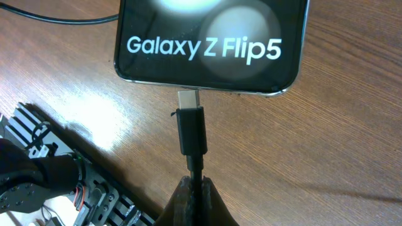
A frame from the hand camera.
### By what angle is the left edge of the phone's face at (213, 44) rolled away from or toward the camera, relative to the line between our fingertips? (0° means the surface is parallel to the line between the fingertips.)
Away by 14 deg.

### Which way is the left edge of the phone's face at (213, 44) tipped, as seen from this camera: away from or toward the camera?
Away.

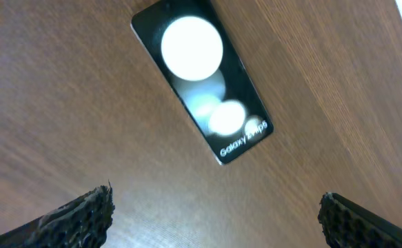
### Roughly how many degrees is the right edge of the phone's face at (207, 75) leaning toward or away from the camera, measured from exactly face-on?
Away by 12 deg.

